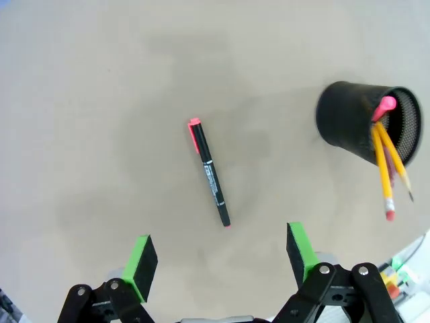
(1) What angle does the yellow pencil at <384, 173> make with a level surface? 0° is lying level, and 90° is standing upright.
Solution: 52 degrees
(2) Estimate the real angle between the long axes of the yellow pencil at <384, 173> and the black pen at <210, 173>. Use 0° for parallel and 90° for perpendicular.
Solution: 70 degrees
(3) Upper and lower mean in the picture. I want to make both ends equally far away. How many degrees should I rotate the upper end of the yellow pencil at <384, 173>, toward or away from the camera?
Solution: Turn it toward the camera by 44 degrees
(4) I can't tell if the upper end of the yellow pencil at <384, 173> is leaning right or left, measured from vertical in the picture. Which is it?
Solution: Left
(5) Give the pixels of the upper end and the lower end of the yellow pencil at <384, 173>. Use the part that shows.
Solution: <372, 126> and <391, 220>
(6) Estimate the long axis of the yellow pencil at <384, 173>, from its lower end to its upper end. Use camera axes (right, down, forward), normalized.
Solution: (0.31, -0.69, 0.65)
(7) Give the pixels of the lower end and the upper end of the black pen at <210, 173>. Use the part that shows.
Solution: <228, 227> and <193, 118>
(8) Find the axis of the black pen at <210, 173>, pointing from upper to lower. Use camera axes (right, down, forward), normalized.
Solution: (0.28, 0.91, 0.31)
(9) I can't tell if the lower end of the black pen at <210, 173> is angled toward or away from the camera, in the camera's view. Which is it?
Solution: Away from the camera
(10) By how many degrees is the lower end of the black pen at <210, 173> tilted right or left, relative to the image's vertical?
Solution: Right by 18 degrees
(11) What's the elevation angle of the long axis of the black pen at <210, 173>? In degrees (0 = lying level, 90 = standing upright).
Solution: 0 degrees
